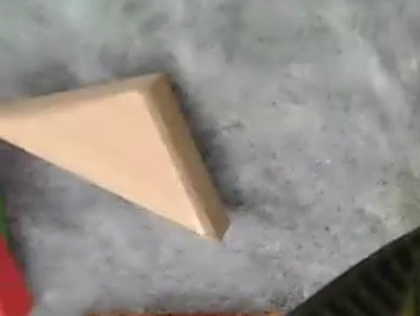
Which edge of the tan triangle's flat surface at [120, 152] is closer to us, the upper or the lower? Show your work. Normal (right, down, forward): [-0.34, 0.47, -0.81]
Result: Upper
